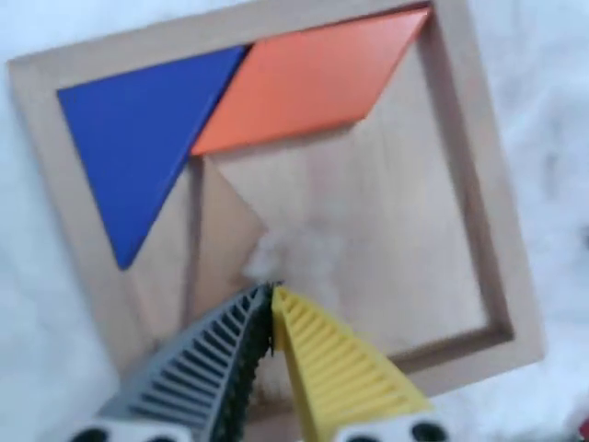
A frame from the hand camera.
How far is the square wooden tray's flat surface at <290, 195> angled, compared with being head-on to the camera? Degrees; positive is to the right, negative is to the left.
7
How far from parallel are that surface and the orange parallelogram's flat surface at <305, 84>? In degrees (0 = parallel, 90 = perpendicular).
4 deg
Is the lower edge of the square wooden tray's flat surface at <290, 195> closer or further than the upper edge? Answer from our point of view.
Further
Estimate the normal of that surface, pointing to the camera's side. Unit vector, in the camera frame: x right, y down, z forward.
[0.14, 0.21, -0.97]
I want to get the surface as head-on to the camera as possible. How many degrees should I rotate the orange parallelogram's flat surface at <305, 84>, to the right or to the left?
Turn it left by 7 deg
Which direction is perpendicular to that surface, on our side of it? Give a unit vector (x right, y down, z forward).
[0.09, 0.16, -0.98]
